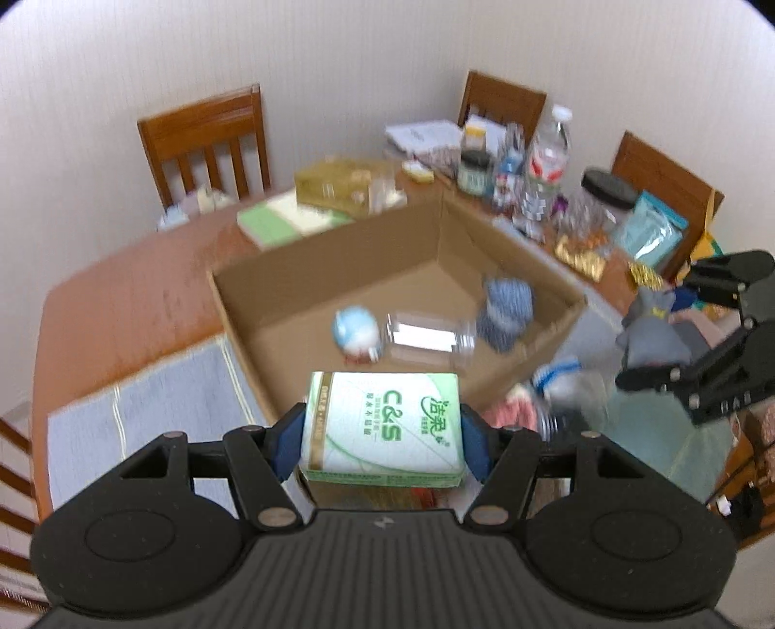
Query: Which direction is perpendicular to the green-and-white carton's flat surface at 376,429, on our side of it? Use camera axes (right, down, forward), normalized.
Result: [-0.01, -0.56, -0.83]
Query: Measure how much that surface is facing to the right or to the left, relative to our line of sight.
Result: 2 deg left
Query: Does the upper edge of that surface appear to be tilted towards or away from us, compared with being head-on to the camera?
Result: away
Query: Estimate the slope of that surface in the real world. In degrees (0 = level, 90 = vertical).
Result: 11 deg
